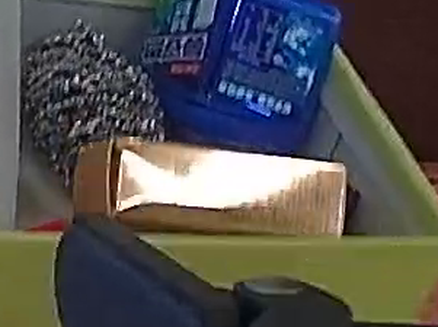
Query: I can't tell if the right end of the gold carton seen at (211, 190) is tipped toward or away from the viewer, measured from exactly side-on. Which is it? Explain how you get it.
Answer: Ends: right (346, 199); left (74, 178)
Axis, left to right (right, down, forward): [0.89, 0.09, 0.44]
Result: away
